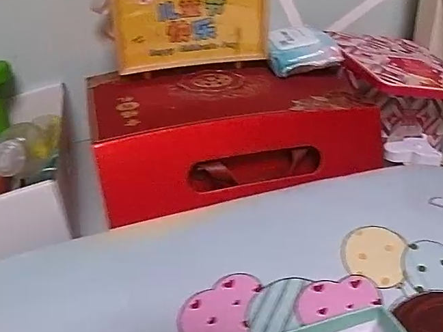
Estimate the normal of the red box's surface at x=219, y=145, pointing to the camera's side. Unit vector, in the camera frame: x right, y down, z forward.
(0.27, 0.10, -0.96)

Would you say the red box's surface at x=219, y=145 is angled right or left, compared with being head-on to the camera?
Right

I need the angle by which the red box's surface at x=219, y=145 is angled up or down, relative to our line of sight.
Down by 3°

